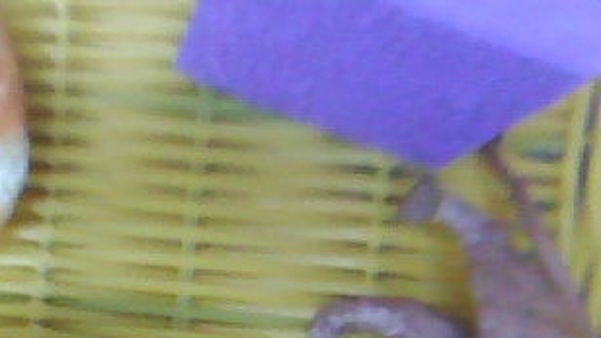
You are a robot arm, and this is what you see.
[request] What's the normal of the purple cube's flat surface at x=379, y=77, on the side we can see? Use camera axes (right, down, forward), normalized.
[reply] (-0.35, 0.88, -0.32)
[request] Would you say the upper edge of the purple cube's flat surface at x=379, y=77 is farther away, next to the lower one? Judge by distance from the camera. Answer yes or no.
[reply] No
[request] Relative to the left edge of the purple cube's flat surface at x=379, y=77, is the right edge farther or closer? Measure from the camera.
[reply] Closer
